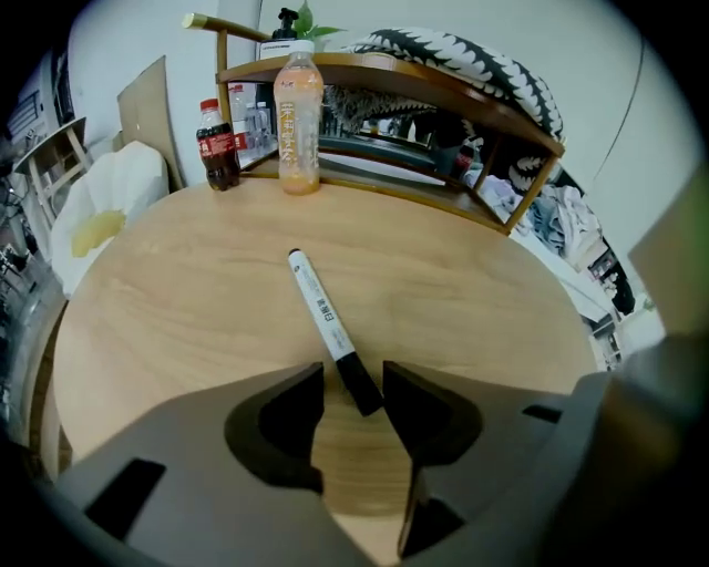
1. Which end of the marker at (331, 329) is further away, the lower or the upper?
Upper.
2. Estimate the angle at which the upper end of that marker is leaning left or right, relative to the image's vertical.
Left by 26 degrees.
